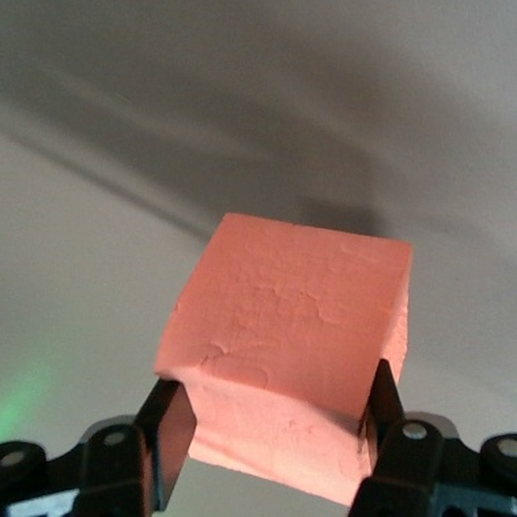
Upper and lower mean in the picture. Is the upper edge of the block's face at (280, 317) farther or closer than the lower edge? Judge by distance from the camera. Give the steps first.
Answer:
Normal (right, down, forward): [-0.10, -0.67, -0.73]
Result: Farther
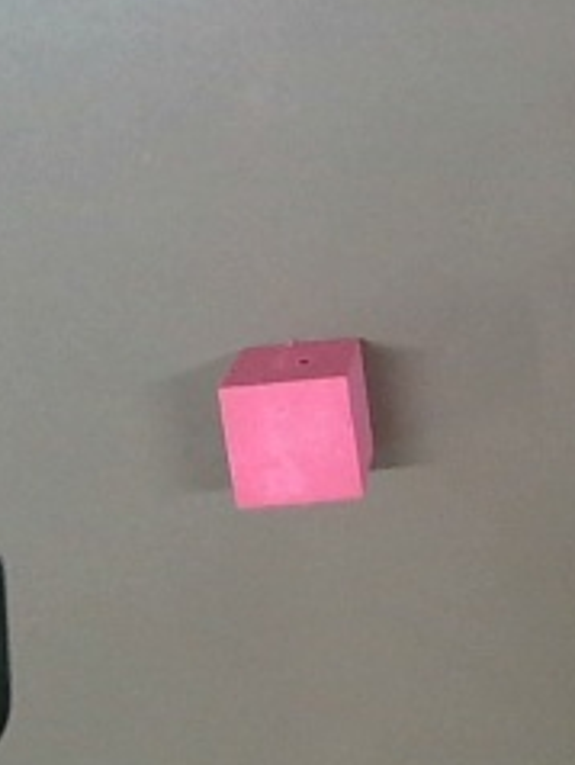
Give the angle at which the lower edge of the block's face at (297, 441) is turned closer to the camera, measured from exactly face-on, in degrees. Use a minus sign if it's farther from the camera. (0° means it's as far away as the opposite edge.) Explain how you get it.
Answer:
Normal (right, down, forward): [-0.19, 0.33, -0.93]
Result: -22
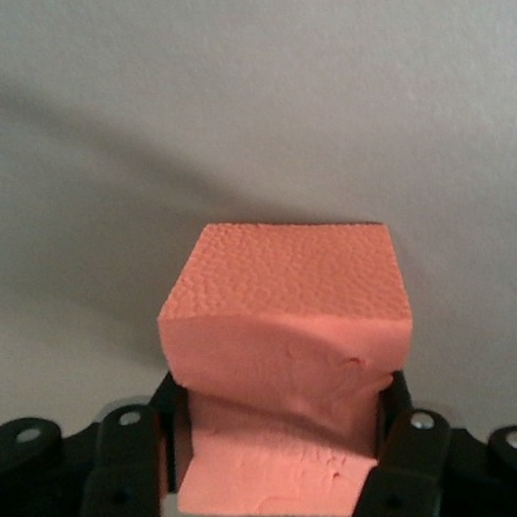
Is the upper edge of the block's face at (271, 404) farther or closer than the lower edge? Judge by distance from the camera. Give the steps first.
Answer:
Normal (right, down, forward): [-0.10, 0.42, -0.90]
Result: Closer
